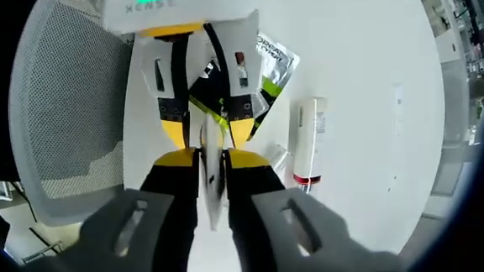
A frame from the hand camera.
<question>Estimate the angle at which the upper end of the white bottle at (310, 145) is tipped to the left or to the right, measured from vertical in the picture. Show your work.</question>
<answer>Ends: upper (312, 97); lower (303, 191)
Result: right by 6°</answer>
